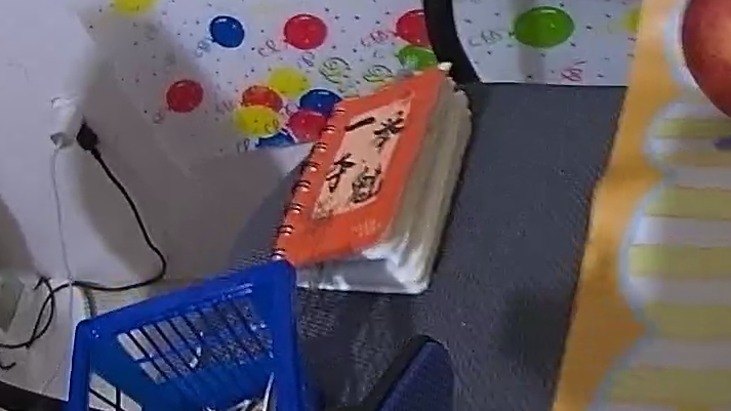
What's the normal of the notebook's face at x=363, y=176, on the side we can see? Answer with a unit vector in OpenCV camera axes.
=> [-0.62, -0.58, -0.53]
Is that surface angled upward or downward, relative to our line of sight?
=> upward
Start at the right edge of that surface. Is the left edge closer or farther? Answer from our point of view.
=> farther
